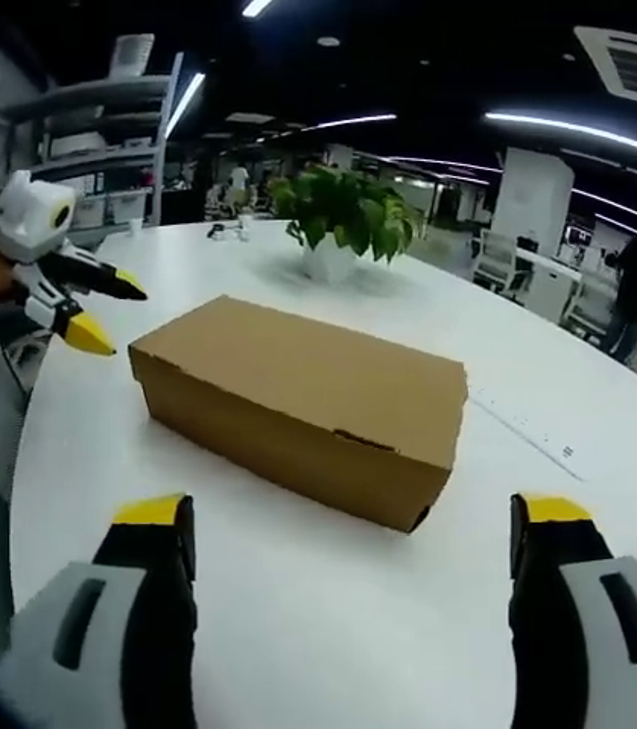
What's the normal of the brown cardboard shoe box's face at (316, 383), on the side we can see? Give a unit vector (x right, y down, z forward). (0.09, -0.84, -0.53)
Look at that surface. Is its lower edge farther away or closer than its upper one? closer
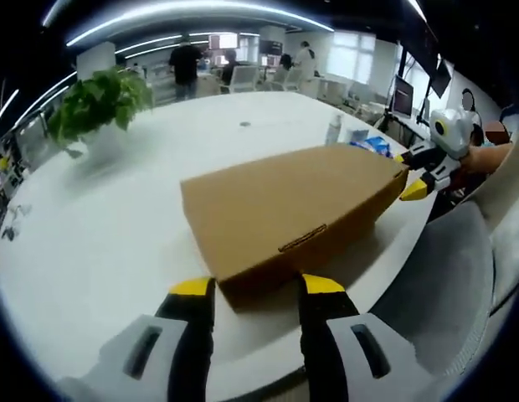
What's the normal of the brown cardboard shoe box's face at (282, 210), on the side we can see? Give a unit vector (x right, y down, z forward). (-0.06, -0.83, -0.56)
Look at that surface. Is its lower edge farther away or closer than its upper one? closer
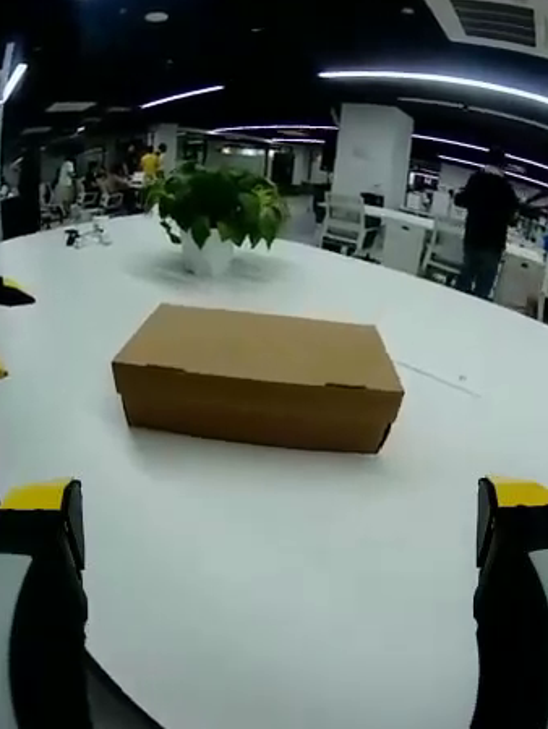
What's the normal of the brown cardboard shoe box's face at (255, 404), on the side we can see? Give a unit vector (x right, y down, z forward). (-0.07, 0.55, -0.83)
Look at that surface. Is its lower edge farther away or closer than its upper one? farther away
